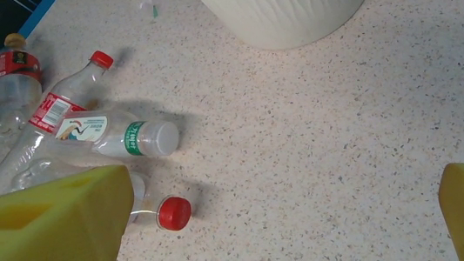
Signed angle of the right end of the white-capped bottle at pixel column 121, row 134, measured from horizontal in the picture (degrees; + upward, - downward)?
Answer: -8
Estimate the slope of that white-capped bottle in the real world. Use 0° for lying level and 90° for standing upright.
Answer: 11 degrees
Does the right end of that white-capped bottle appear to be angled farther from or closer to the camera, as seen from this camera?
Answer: Closer to the camera
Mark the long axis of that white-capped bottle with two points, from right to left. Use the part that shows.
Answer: column 178, row 143 and column 57, row 125
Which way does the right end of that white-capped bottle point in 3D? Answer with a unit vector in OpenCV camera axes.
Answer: [0.92, 0.12, -0.36]
